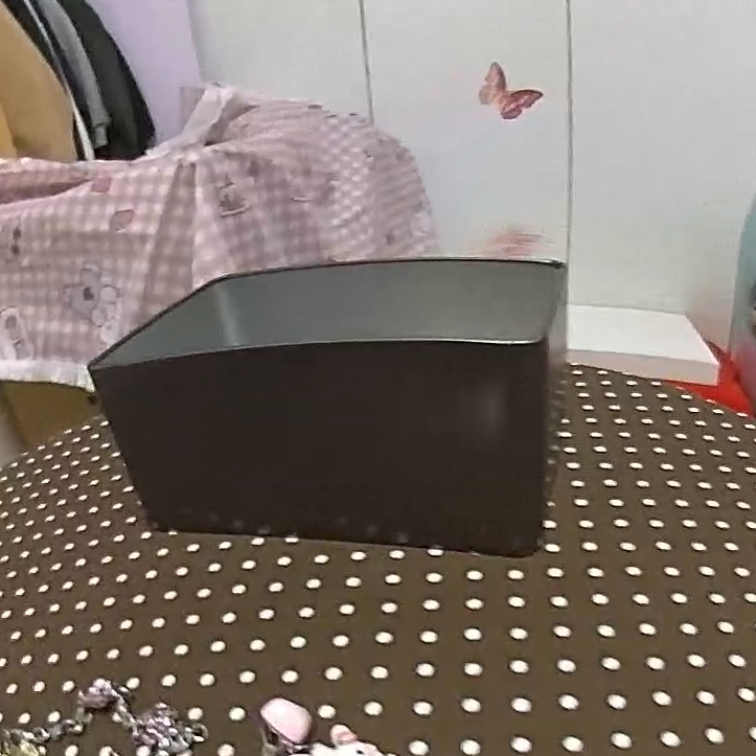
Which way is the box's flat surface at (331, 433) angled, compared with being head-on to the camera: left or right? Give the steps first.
Normal (right, down, forward): x=-0.29, y=0.42, z=-0.86
Result: Left.

